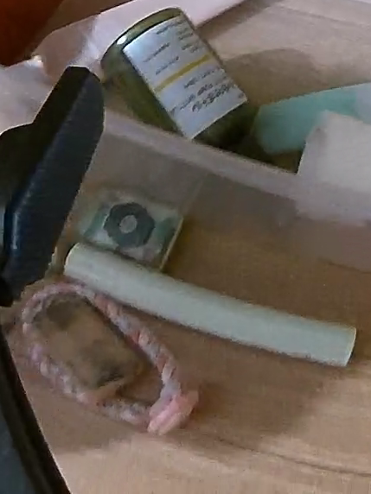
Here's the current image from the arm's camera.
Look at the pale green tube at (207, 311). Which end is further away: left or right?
the left end
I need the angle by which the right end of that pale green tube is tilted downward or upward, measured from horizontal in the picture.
downward by 18°
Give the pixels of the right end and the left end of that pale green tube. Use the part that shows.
(352, 350) and (67, 255)
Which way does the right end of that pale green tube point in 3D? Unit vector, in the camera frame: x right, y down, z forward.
[0.92, 0.33, -0.21]
